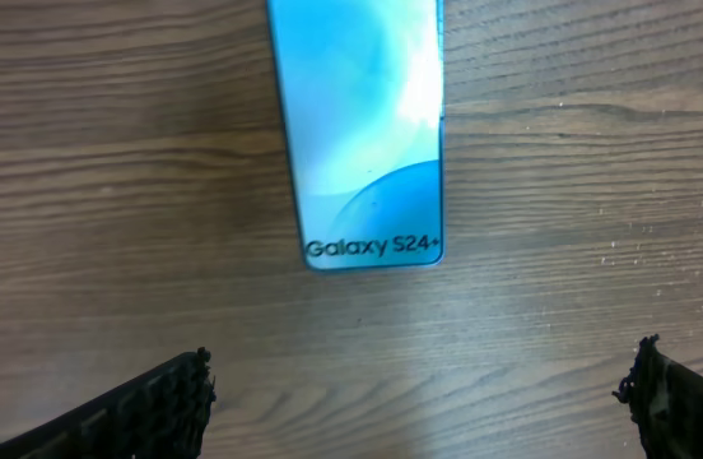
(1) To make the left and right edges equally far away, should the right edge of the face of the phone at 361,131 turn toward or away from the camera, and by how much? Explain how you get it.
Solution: Normal (right, down, forward): x=-0.08, y=0.36, z=-0.93
Result: Turn it away from the camera by 4 degrees
